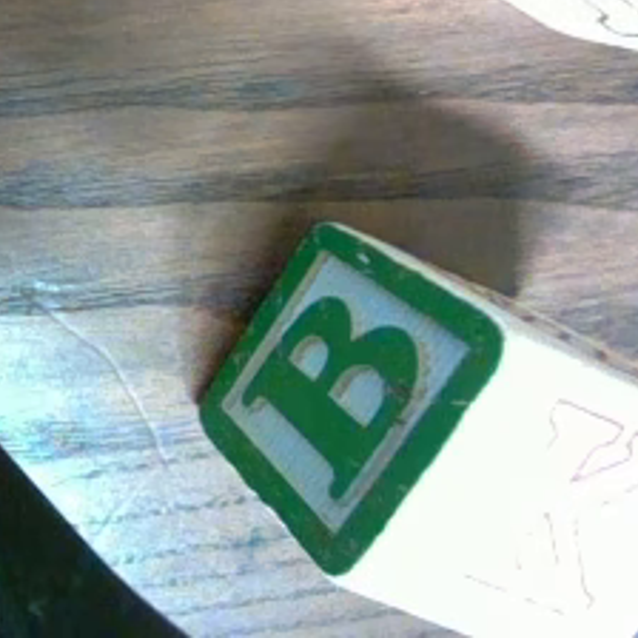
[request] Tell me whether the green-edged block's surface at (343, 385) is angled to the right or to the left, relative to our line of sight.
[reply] to the left
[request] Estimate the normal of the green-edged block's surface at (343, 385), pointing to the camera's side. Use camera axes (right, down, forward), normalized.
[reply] [-0.70, -0.31, -0.65]
